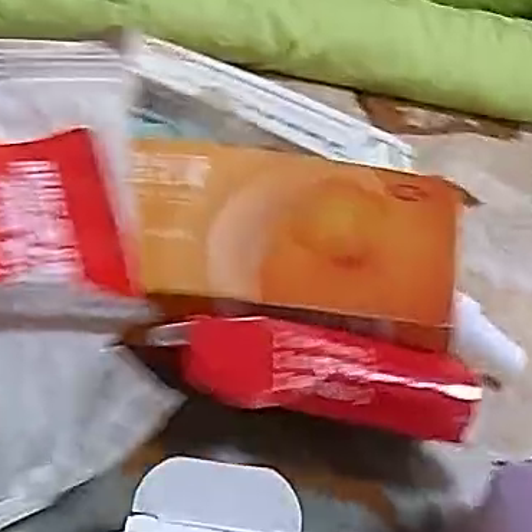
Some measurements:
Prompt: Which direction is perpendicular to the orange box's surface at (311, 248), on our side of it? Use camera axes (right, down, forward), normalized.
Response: (0.03, -0.54, -0.84)

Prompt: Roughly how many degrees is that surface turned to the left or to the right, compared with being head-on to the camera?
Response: Right by 6°.

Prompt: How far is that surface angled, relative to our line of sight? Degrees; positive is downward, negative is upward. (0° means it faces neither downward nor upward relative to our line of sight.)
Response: -34

